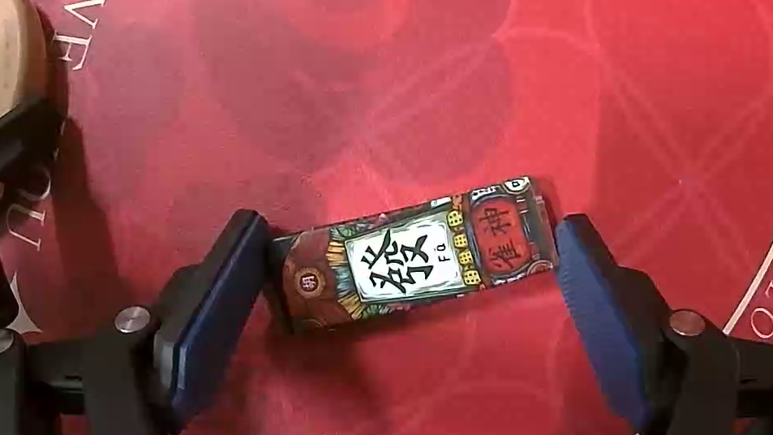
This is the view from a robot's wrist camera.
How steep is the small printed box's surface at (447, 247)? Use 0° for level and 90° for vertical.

2°

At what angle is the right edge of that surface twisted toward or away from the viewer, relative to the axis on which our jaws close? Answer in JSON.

{"direction": "away", "degrees": 1}

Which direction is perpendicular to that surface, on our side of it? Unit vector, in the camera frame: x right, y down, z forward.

[-0.03, -0.01, -1.00]

